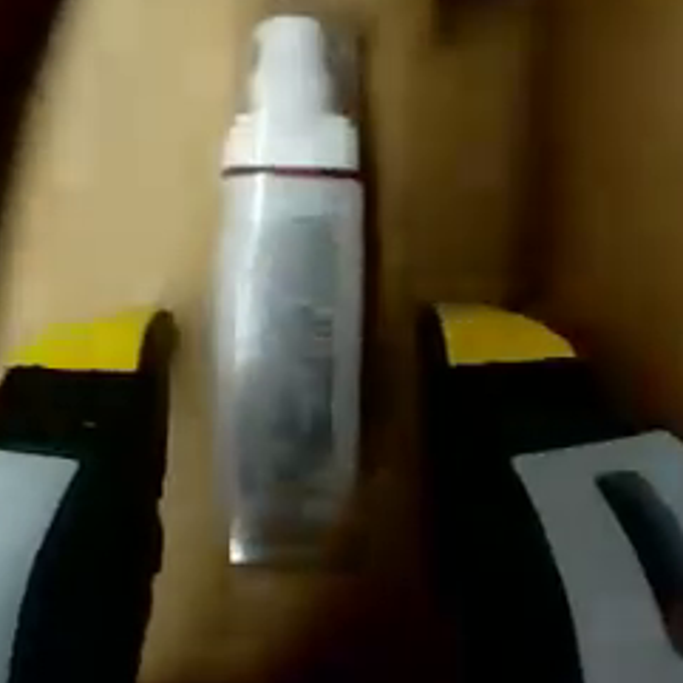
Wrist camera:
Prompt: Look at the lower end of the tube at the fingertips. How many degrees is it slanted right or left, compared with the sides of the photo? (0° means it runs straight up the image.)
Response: left by 1 deg

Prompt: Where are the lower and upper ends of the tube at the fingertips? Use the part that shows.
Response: (286, 567) and (294, 15)

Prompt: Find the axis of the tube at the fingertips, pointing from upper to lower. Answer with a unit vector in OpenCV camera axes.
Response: [0.01, 1.00, -0.01]

